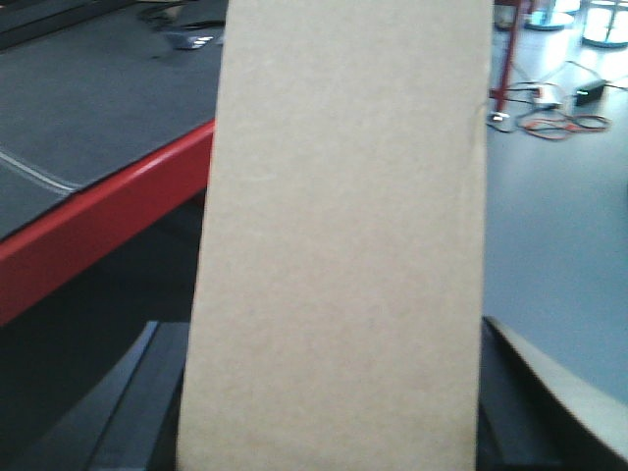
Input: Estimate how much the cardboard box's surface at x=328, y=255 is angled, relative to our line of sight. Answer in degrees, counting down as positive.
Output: -5
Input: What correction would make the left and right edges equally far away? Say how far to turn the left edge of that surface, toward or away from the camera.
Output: Turn it toward the camera by 2 deg.
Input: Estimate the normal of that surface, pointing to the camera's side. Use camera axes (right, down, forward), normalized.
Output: x=-0.06, y=-0.14, z=-0.99
